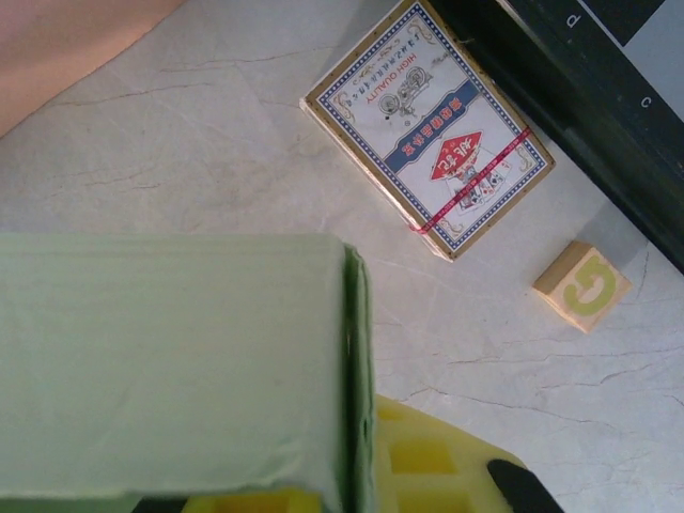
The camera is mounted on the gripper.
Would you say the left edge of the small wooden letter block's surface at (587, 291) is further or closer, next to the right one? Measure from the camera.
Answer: closer
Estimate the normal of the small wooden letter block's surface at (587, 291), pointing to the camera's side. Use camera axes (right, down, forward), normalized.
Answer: (0.08, 0.18, -0.98)
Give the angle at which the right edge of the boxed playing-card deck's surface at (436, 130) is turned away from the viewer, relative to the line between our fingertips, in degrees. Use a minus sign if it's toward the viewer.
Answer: 6
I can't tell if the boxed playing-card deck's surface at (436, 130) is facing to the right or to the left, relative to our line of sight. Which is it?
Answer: to the right
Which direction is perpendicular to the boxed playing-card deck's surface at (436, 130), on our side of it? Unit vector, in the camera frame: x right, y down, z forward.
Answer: (0.10, 0.18, -0.98)
